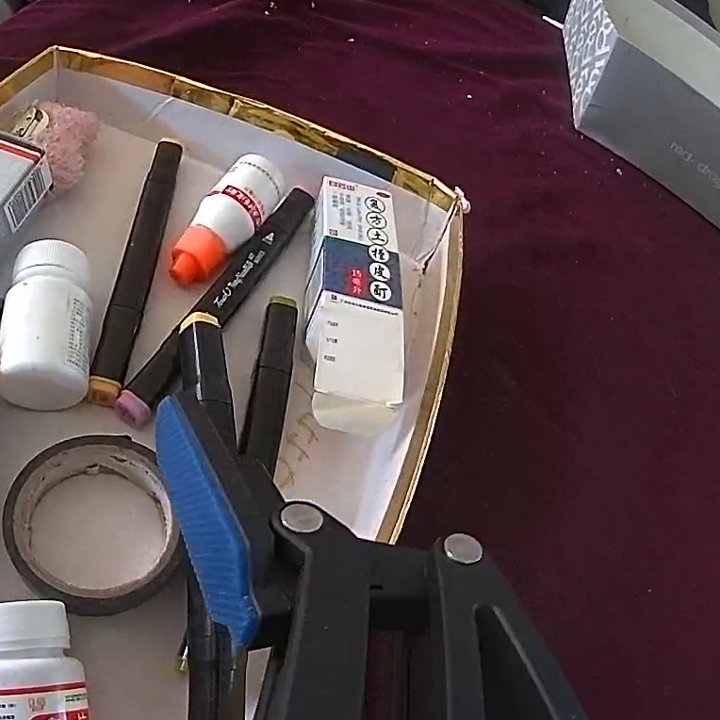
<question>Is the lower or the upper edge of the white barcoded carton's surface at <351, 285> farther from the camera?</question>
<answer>the upper edge</answer>
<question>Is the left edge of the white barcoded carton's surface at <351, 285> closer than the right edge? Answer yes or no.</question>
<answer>yes</answer>
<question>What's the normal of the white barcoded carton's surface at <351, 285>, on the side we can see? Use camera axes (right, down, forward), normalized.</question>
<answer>(0.36, -0.51, -0.78)</answer>
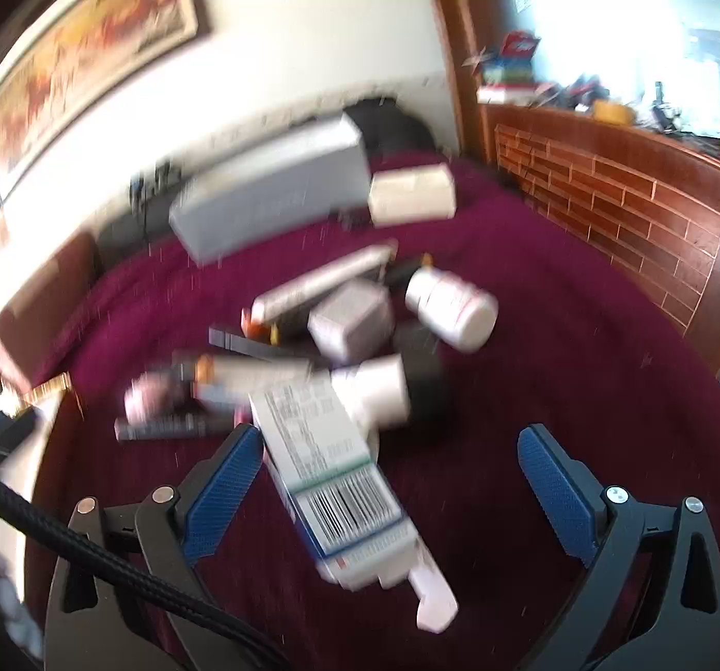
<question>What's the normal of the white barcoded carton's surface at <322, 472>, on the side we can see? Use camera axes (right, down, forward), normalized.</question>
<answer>(0.07, -0.64, -0.77)</answer>
